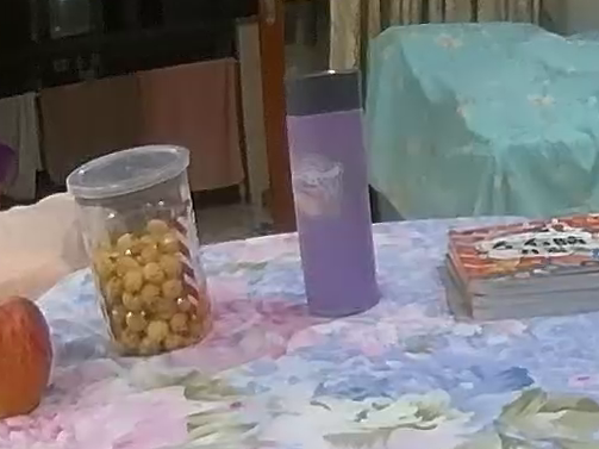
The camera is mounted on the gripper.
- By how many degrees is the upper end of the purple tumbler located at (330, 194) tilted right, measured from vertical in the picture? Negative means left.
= -5
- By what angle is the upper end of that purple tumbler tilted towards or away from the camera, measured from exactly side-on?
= towards by 7 deg
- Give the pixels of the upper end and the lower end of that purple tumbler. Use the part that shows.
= (322, 72) and (343, 315)
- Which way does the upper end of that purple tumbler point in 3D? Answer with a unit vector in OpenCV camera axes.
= [-0.11, -0.98, -0.16]
